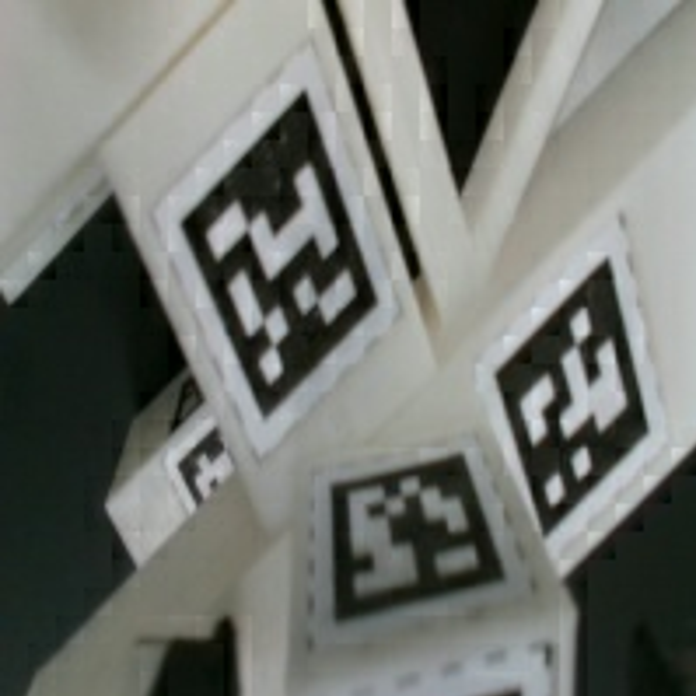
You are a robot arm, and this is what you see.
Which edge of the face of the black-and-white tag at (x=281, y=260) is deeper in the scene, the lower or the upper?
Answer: Lower.
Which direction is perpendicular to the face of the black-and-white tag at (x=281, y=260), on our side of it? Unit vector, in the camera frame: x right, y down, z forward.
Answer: x=0.04, y=0.31, z=-0.95
